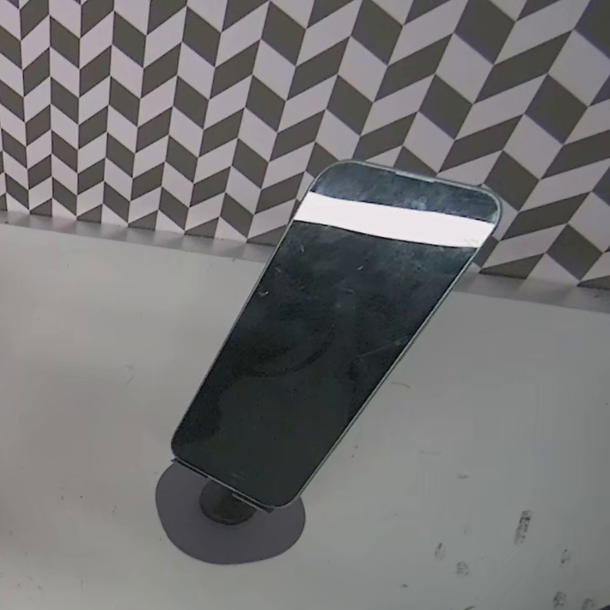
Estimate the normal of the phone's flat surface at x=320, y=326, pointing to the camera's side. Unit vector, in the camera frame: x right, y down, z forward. x=-0.19, y=0.02, z=-0.98
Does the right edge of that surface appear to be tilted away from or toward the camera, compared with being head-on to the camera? toward
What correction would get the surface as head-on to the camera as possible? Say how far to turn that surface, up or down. turn it up by 2 degrees
